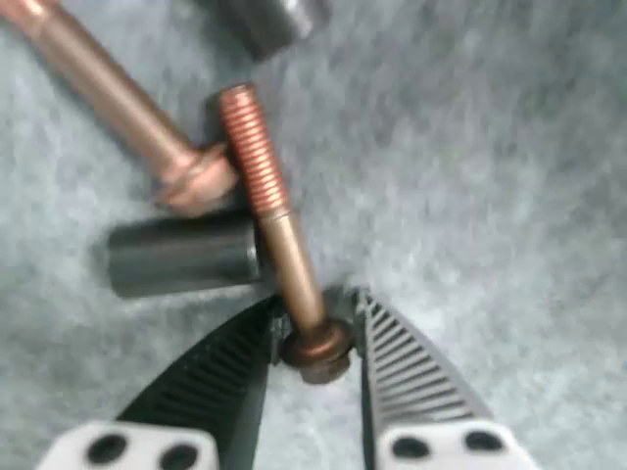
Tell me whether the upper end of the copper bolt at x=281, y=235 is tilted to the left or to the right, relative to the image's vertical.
To the left
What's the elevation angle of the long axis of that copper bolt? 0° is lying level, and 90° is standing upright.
6°
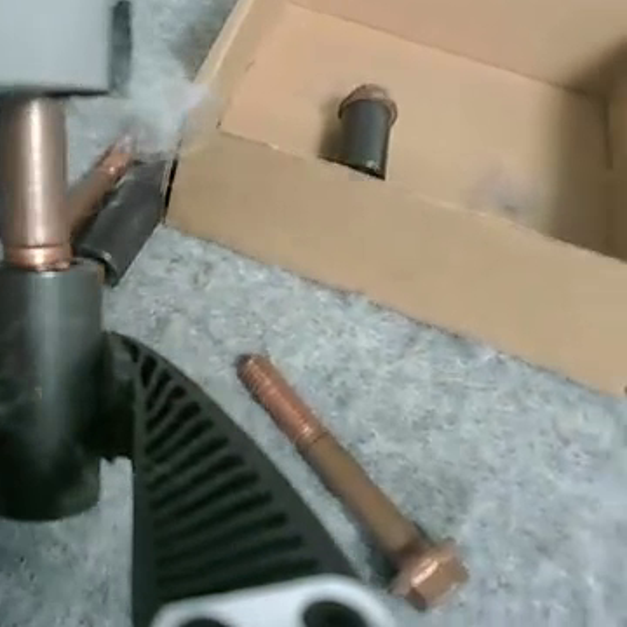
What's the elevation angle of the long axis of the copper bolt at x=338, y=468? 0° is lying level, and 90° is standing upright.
4°
